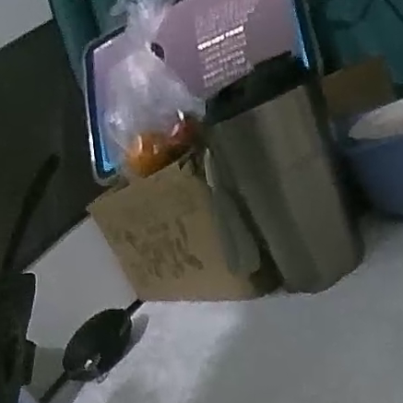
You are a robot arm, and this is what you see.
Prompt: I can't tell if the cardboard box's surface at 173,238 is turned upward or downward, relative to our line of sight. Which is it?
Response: Down.

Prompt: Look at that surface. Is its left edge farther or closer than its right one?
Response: Farther.

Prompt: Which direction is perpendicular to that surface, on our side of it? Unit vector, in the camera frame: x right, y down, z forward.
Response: x=-0.74, y=0.50, z=-0.45

